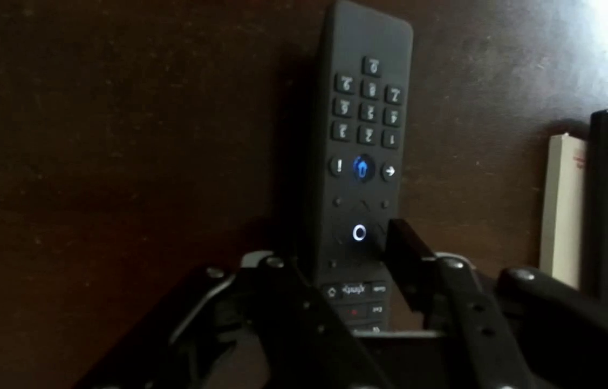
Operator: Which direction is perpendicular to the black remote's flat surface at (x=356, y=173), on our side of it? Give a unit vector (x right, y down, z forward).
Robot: x=0.46, y=0.03, z=-0.89
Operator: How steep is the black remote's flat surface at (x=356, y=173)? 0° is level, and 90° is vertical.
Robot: 3 degrees.
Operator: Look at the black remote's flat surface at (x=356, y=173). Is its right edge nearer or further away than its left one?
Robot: Further away.
